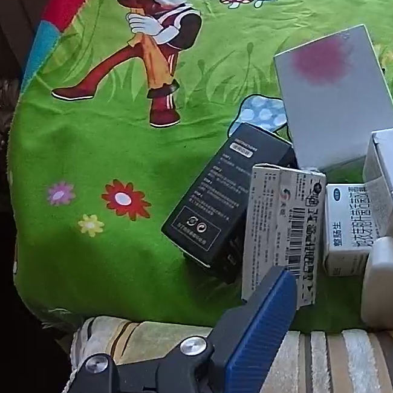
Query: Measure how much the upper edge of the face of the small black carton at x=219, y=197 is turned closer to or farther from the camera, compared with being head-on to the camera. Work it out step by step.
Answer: Normal (right, down, forward): (-0.34, -0.45, -0.83)
Result: 28° farther.
